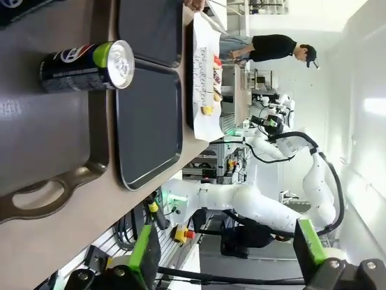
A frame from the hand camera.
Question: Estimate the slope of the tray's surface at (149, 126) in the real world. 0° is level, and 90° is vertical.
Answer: 0°

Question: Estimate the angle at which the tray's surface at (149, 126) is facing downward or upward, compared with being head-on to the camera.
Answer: down by 1°

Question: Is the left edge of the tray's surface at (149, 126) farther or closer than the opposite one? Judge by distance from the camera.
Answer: closer

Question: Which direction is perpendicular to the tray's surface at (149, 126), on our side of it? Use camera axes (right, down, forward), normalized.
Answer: [0.95, 0.03, -0.30]

